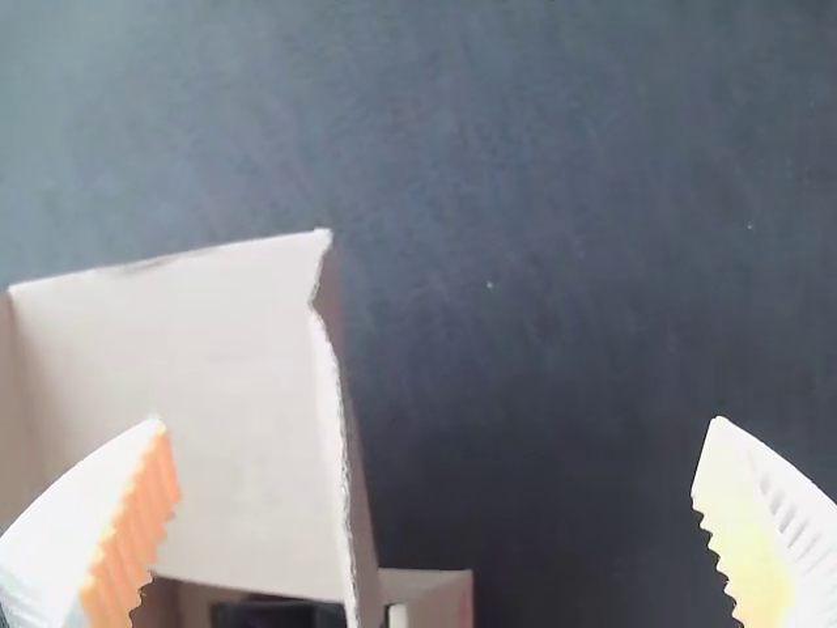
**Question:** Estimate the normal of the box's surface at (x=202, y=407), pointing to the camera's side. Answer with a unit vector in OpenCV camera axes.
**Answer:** x=-0.26, y=0.11, z=-0.96

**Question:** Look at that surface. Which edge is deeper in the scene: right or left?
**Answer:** left

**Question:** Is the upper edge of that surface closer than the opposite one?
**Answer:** yes

